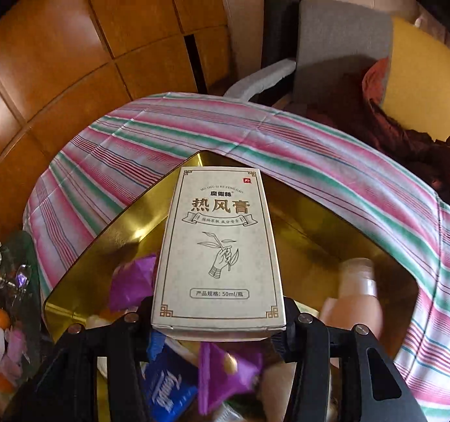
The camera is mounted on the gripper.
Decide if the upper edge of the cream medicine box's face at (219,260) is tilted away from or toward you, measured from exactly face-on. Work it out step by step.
Normal (right, down, forward): (0.04, -0.65, -0.76)
Result: away
